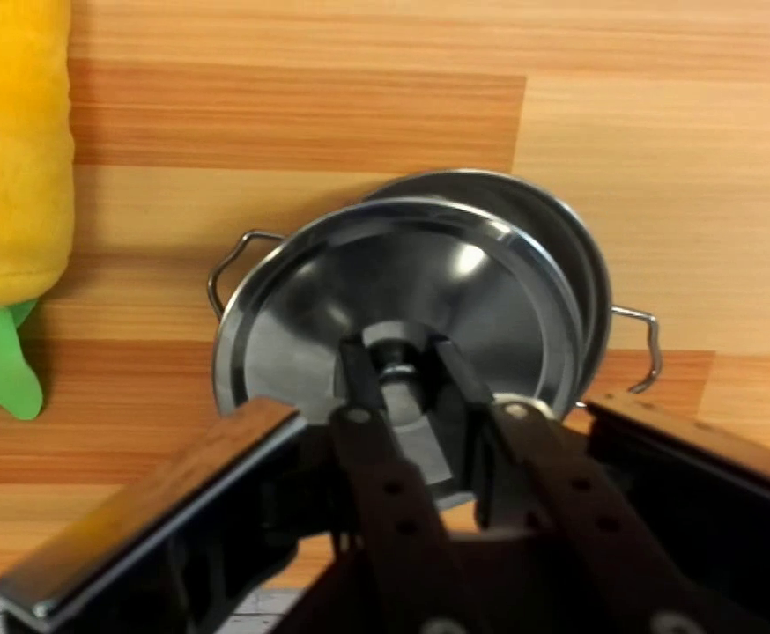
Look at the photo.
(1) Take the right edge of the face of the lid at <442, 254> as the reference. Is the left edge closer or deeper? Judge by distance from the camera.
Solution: Closer.
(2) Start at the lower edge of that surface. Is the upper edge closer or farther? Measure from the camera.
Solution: Closer.
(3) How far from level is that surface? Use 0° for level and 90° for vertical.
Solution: 2°.
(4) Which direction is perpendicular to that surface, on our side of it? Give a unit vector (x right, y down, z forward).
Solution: [0.15, 0.35, -0.92]
